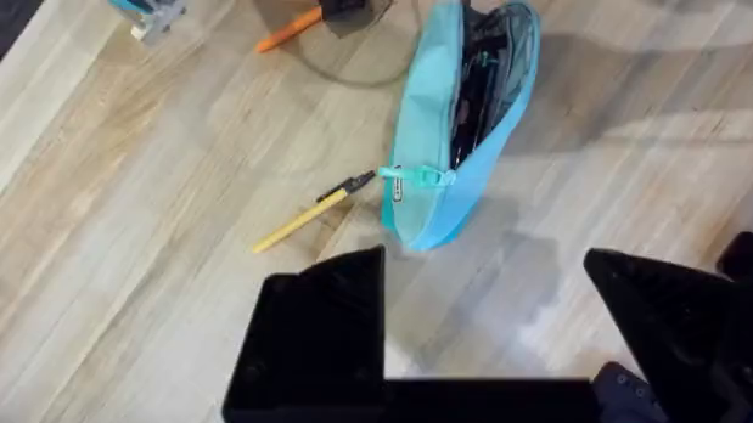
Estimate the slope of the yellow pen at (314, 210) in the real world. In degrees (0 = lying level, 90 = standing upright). 1 degree
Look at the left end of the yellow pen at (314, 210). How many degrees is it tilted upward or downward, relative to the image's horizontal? 35 degrees down
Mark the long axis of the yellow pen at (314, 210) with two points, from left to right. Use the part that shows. (254, 252) and (373, 170)
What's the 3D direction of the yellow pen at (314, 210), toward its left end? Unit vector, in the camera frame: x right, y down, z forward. (-0.82, 0.57, 0.04)
